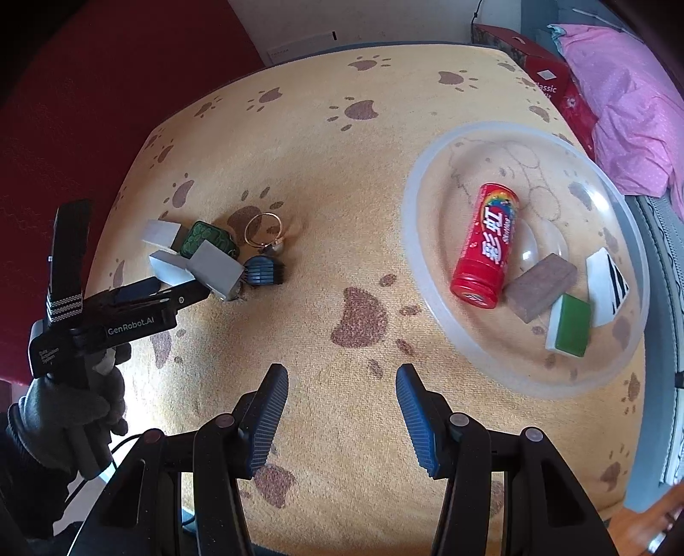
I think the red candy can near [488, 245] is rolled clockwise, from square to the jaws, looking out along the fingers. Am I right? Yes
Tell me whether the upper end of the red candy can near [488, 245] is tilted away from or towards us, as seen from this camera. Away
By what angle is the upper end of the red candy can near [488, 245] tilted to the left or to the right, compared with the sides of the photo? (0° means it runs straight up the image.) Right by 14 degrees
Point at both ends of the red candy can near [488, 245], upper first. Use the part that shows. [501, 185] and [471, 305]
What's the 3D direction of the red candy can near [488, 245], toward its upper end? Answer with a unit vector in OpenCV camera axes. (0.40, -0.90, 0.15)
